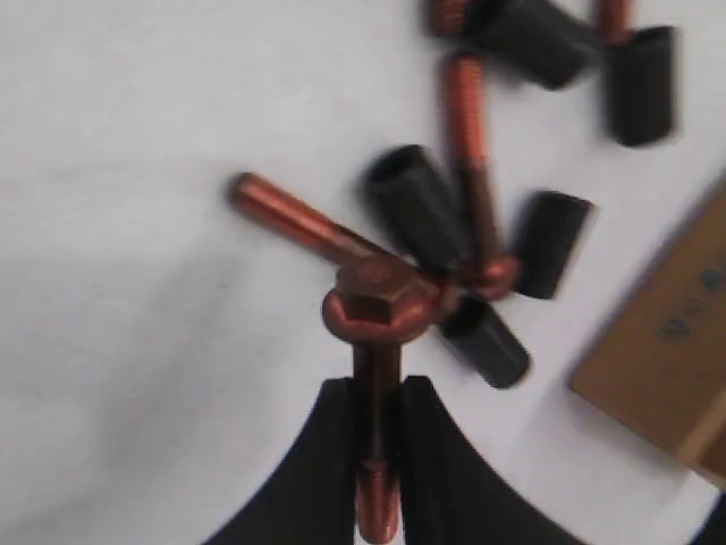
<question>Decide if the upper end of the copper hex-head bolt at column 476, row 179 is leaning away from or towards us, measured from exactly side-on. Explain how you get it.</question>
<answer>Ends: upper column 456, row 54; lower column 495, row 299
Axis, lower to upper (right, down, forward): [-0.24, -0.86, -0.46]
Result: towards</answer>
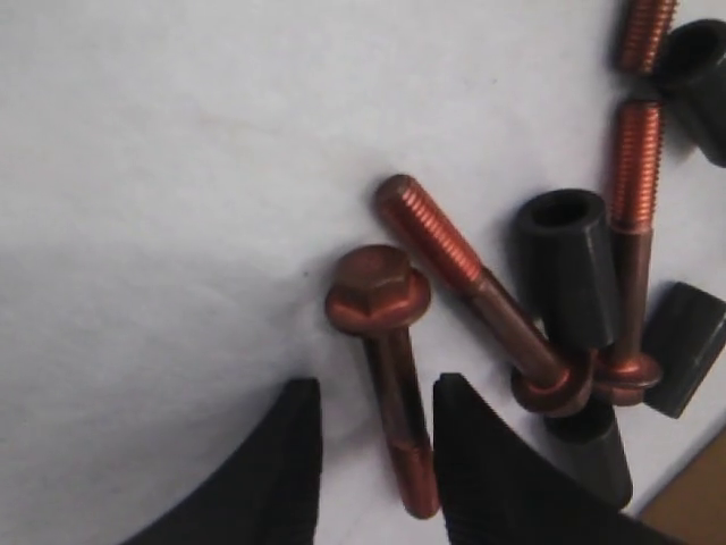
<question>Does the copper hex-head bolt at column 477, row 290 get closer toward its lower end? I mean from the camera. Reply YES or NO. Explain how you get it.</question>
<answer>Ends: lower column 576, row 412; upper column 388, row 179
Axis, upper to lower (right, down, forward): [0.59, 0.62, 0.51]
Result: NO</answer>
